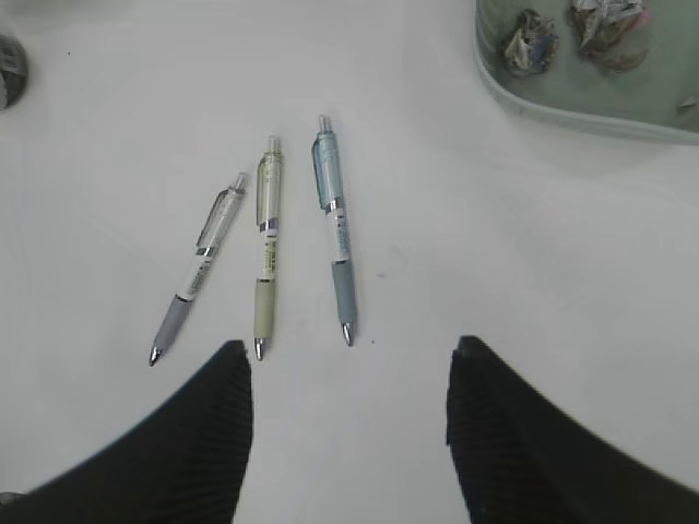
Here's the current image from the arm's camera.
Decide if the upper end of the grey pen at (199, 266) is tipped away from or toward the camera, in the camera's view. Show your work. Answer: Ends: upper (242, 172); lower (152, 366)
Axis, lower to upper (right, down, forward): x=0.44, y=-0.88, z=-0.17
Result: Toward.
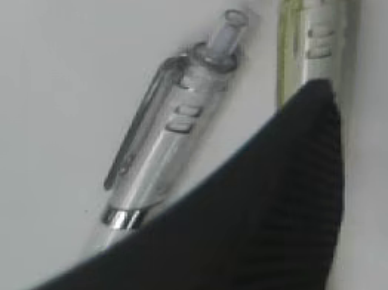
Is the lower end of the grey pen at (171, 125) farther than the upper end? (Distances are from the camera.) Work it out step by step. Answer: Ends: lower (97, 258); upper (238, 9)
Axis, upper to lower (right, down, forward): x=-0.38, y=0.73, z=0.57
Result: Yes.
